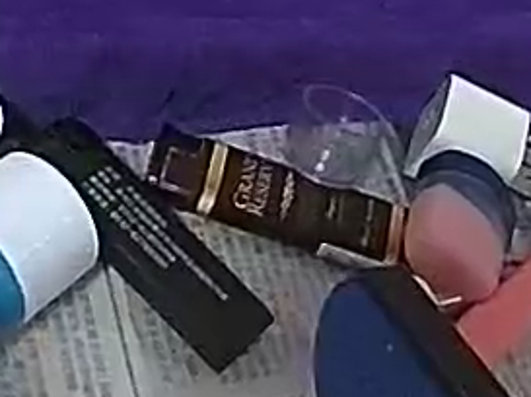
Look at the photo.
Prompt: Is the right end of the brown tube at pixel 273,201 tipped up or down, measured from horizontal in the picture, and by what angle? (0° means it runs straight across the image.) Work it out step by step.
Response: Ends: right 398,244; left 147,157
Result: down by 19 degrees

